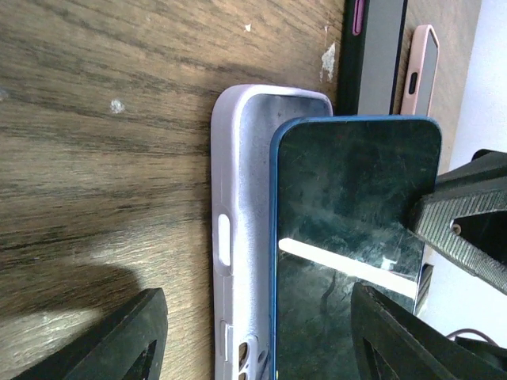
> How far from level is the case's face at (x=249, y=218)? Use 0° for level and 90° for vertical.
5 deg
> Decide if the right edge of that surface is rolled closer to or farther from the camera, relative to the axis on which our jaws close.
farther from the camera
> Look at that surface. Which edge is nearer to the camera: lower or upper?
the upper edge
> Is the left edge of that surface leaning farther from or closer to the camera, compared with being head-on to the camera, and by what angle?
closer to the camera by 56 deg
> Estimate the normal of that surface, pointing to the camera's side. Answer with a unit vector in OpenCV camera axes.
(0.82, 0.15, -0.55)
